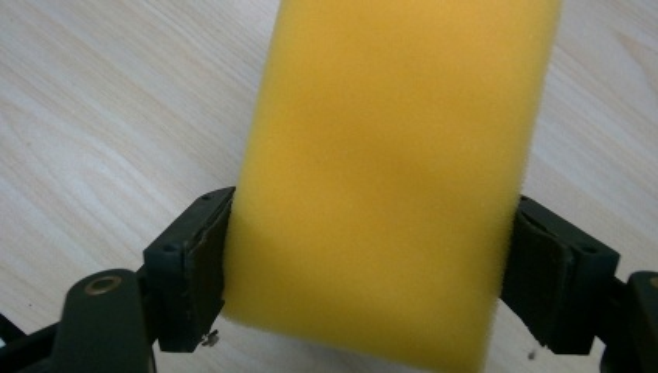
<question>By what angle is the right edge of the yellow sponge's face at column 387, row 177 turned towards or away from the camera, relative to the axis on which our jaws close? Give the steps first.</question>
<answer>Normal (right, down, forward): x=-0.06, y=0.01, z=-1.00
Line between the fingertips: x=1.00, y=0.01, z=0.01
Result: Towards by 4°</answer>
